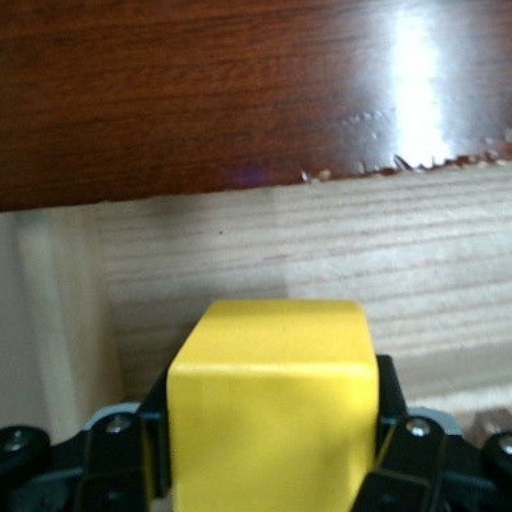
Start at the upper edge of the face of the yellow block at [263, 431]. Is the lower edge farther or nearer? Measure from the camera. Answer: farther
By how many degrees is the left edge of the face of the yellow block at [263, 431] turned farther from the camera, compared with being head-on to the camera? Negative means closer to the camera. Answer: 5
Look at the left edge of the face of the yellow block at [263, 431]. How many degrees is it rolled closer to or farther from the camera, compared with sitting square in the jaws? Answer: 0°
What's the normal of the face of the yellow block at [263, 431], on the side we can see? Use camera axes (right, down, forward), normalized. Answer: (-0.10, 0.19, -0.98)
